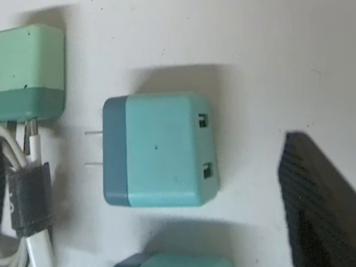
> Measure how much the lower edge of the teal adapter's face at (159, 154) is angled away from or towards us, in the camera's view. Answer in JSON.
{"direction": "away", "degrees": 3}
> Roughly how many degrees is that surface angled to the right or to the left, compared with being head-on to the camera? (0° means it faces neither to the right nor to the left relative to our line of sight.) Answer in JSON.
{"direction": "left", "degrees": 22}
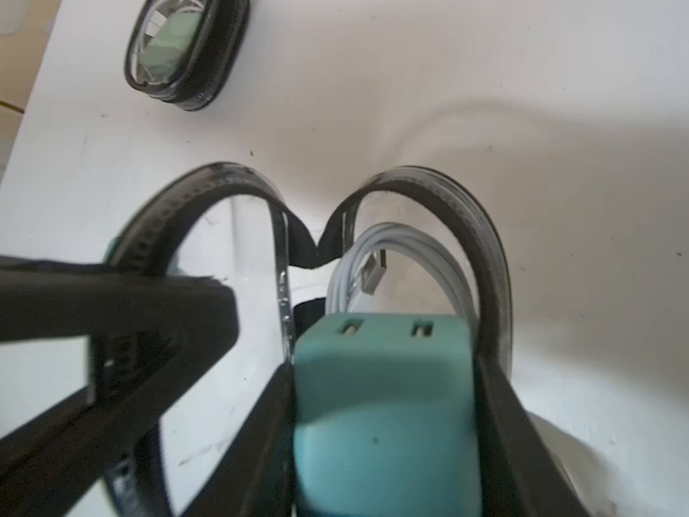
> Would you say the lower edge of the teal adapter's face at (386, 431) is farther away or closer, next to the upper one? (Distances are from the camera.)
farther away
